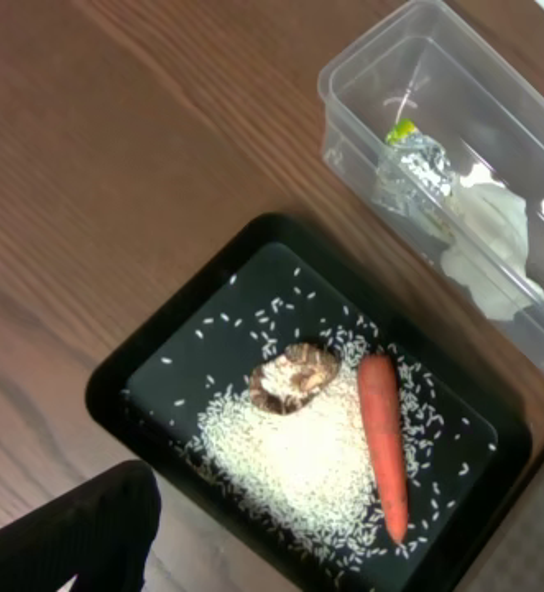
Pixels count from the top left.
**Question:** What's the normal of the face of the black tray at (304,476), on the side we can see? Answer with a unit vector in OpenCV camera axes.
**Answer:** [0.03, -0.23, -0.97]

